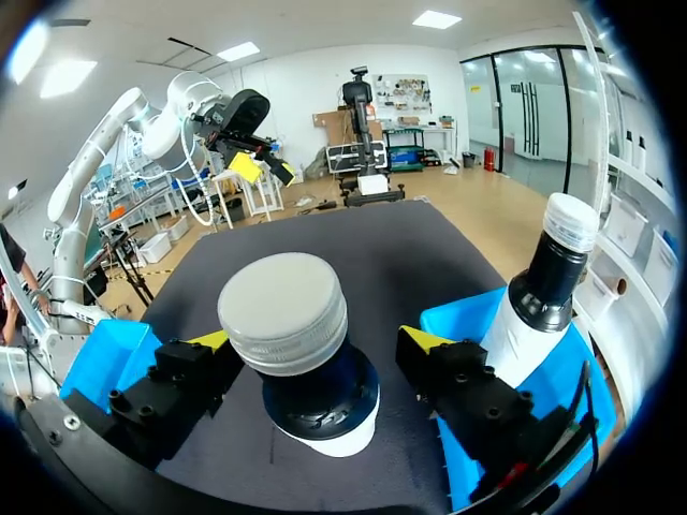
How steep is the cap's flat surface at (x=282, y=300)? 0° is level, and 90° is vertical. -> 5 degrees.
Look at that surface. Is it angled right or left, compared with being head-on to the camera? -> Left.
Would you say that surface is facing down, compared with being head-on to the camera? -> No.
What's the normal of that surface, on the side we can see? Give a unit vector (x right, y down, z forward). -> x=-0.13, y=-0.77, z=-0.63
